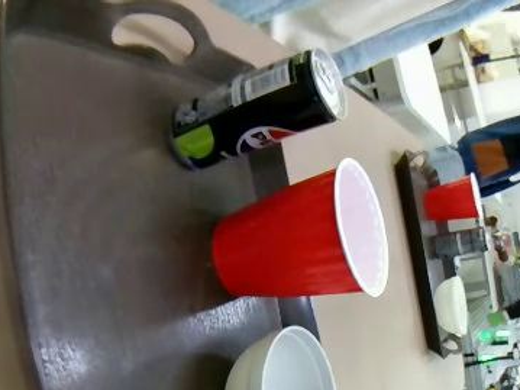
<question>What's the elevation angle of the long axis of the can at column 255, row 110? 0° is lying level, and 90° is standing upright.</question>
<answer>85 degrees.</answer>
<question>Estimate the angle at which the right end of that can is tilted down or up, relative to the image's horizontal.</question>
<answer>Up by 21 degrees.</answer>
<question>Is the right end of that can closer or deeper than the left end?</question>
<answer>Closer.</answer>
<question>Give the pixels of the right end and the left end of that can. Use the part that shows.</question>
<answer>column 342, row 80 and column 171, row 146</answer>
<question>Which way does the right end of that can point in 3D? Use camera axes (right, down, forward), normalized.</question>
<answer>[0.87, -0.28, -0.41]</answer>
